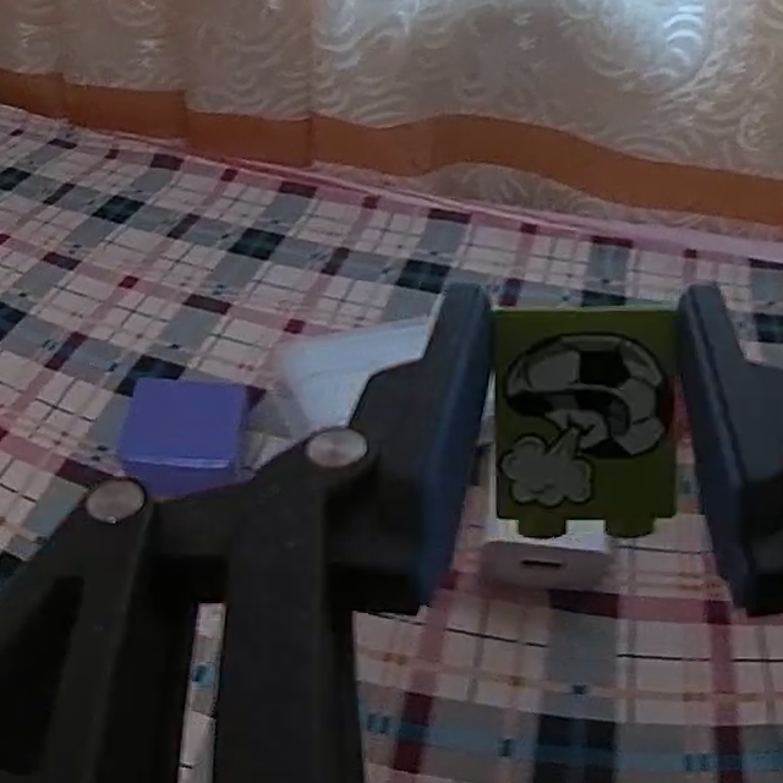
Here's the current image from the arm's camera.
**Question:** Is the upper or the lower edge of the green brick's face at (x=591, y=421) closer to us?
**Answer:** The upper edge.

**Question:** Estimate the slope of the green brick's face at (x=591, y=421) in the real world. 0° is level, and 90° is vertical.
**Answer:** 70 degrees.

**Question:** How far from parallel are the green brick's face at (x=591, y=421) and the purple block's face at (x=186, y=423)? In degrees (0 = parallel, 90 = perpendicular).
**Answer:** 70 degrees.

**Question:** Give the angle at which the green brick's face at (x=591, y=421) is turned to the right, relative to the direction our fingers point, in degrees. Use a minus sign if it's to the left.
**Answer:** -1

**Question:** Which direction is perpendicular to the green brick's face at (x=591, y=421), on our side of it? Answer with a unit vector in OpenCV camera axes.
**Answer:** (-0.25, 0.38, -0.89)

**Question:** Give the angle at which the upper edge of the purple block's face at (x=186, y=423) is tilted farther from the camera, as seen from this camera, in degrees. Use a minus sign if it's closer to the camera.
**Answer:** 44

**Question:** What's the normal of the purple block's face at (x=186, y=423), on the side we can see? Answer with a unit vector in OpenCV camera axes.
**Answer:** (0.00, -0.72, -0.69)

